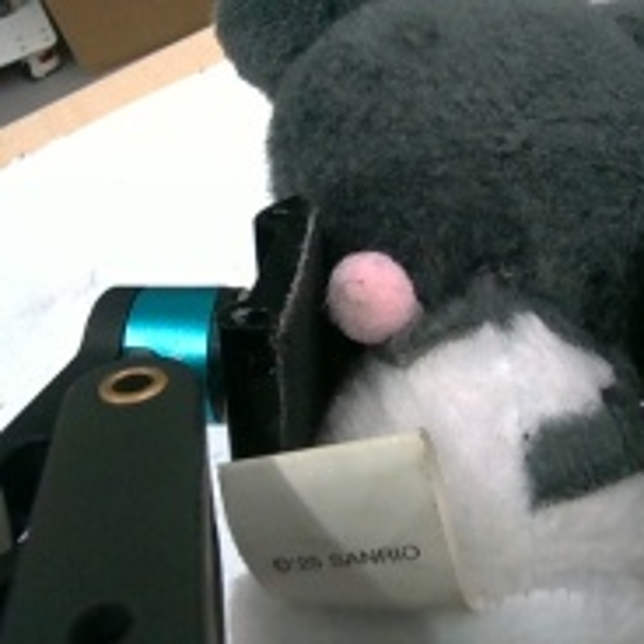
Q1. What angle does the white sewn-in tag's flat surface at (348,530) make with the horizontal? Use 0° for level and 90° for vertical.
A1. 59 degrees

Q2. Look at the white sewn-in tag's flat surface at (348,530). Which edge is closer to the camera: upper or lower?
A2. The upper edge

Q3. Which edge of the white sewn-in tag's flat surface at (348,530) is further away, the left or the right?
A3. The left edge

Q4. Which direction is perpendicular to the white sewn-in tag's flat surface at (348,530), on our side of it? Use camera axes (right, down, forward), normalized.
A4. [-0.30, 0.37, -0.88]

